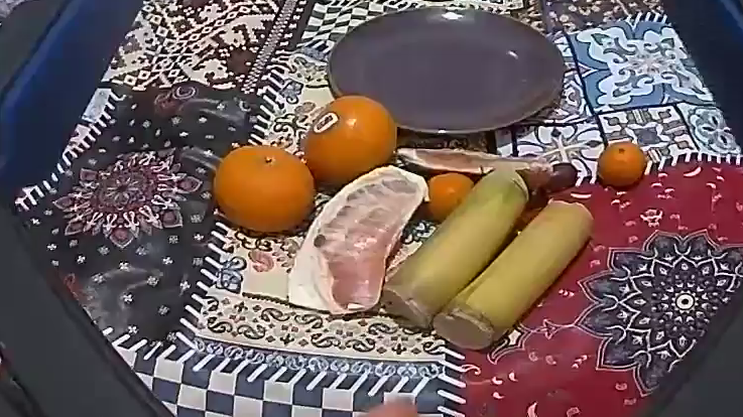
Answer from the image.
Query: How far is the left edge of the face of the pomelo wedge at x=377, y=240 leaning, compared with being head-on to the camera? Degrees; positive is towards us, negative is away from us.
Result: 3
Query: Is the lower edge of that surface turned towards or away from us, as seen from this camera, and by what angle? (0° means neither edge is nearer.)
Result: Towards by 30 degrees.
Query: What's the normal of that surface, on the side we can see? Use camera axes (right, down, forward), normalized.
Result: [0.03, -0.54, -0.84]
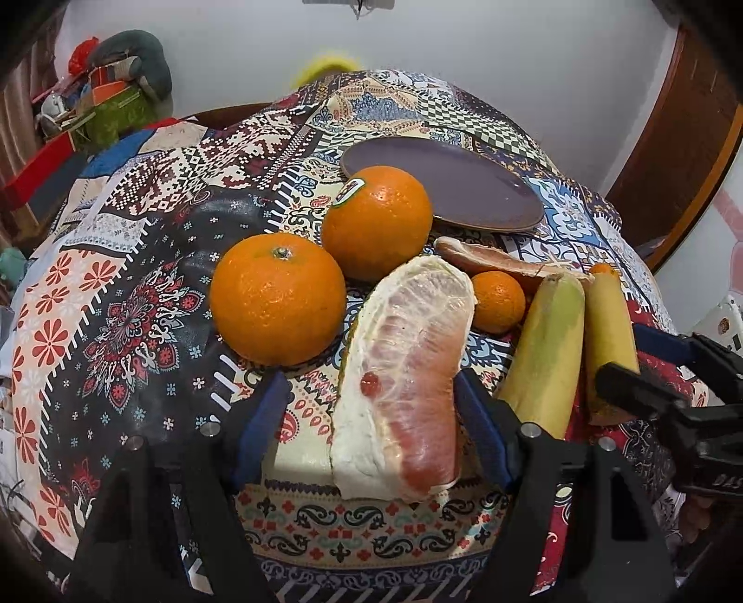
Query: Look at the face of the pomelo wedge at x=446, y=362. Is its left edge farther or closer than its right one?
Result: Closer.
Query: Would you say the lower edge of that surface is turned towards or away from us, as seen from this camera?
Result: Towards.
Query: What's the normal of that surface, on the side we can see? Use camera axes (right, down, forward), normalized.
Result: [0.12, -0.51, -0.85]
